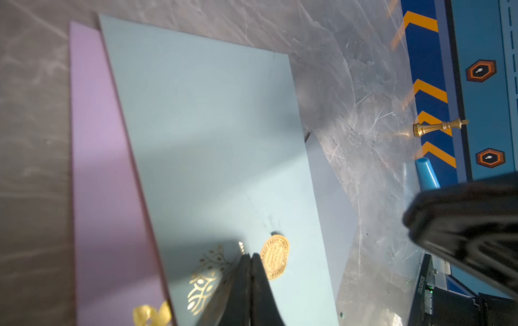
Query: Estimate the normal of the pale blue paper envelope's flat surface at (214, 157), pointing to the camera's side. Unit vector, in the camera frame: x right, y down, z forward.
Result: [0.66, -0.05, -0.75]
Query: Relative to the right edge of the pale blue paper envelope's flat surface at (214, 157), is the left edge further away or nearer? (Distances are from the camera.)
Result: nearer
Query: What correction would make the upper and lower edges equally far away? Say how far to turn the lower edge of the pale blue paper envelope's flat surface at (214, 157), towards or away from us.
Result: turn it away from us by 5 degrees
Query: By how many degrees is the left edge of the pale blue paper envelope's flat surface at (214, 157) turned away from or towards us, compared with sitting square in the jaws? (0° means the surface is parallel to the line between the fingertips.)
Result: towards us by 39 degrees
